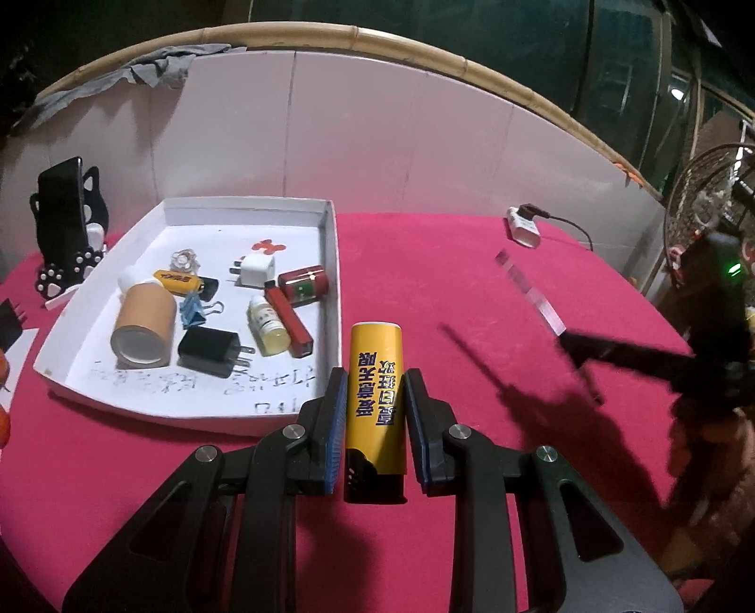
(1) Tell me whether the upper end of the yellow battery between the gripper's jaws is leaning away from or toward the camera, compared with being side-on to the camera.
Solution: away from the camera
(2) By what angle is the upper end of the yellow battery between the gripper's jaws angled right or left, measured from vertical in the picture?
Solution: 0 degrees
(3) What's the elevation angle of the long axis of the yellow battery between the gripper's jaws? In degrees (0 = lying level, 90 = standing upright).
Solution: 17 degrees
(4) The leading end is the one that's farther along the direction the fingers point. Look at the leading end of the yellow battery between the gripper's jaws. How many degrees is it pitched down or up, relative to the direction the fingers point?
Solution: 42 degrees up
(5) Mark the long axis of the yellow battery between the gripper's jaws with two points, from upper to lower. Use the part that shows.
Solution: (374,322) and (374,503)
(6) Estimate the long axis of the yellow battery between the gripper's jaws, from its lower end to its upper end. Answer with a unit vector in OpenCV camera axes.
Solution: (-0.01, -0.84, 0.54)
